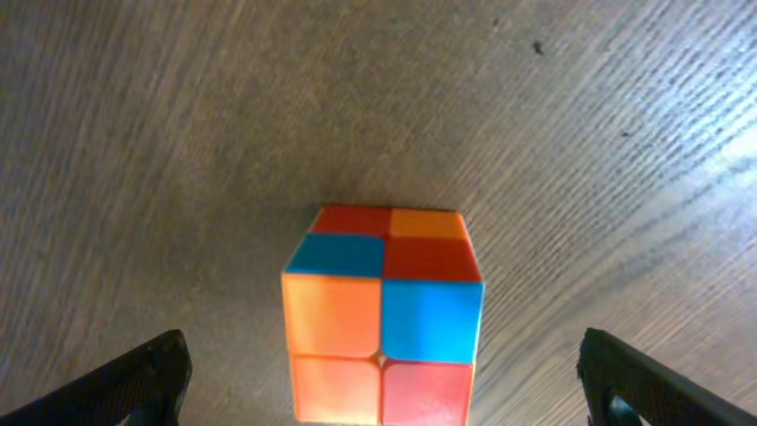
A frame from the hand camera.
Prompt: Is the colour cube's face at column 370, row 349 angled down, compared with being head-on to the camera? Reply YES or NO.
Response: YES

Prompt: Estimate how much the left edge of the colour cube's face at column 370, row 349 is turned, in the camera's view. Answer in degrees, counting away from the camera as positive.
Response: 6

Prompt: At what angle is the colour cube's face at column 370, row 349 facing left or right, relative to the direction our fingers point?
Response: 4° left.

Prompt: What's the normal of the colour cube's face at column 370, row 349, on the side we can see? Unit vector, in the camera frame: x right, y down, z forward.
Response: (-0.07, 0.35, -0.93)

